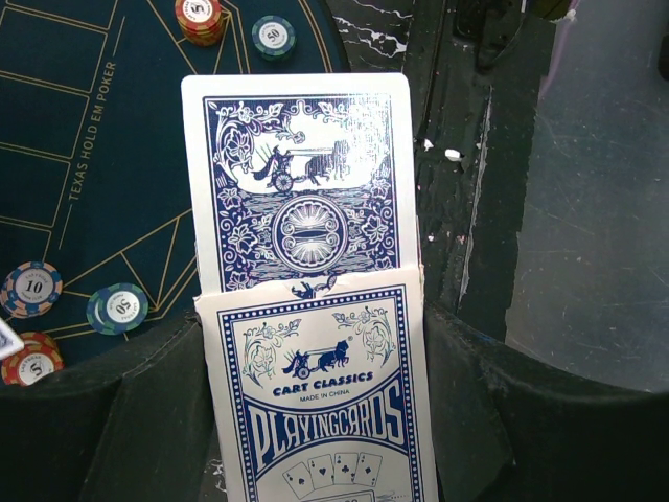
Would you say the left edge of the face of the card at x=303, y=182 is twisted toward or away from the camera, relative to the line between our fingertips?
Toward the camera

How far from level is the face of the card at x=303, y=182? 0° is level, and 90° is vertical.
8°

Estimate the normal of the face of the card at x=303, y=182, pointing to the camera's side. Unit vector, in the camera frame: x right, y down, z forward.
[0.18, 0.05, -0.98]

